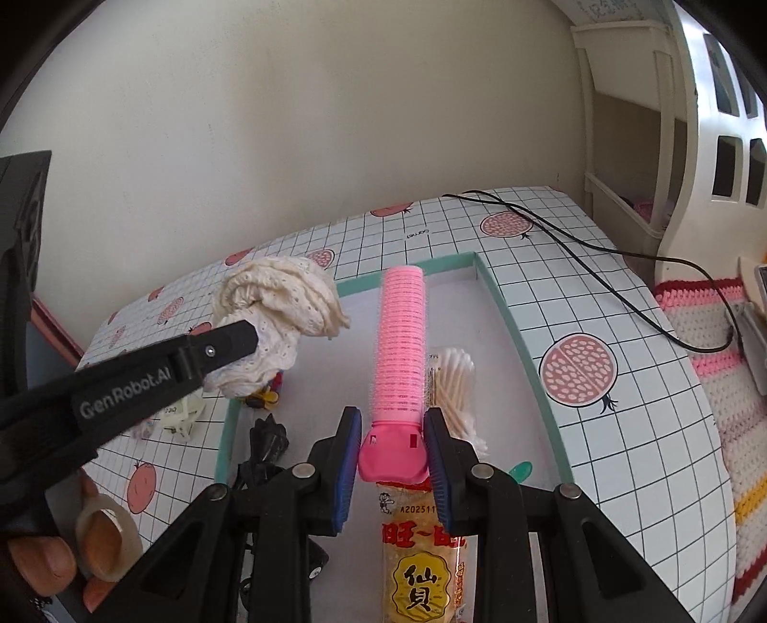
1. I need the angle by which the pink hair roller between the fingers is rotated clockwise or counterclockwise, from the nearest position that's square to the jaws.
4° clockwise
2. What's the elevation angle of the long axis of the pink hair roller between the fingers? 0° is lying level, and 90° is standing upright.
16°
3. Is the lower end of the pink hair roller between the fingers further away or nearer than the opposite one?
nearer
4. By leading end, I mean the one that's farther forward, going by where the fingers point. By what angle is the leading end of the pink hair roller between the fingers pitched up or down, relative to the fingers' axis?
52° up
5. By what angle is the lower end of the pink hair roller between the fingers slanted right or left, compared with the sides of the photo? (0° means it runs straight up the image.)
3° left
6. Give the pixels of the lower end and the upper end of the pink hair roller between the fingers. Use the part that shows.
(394,483) and (405,266)
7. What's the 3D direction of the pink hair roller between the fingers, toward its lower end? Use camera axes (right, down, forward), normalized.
x=-0.07, y=0.88, z=-0.47
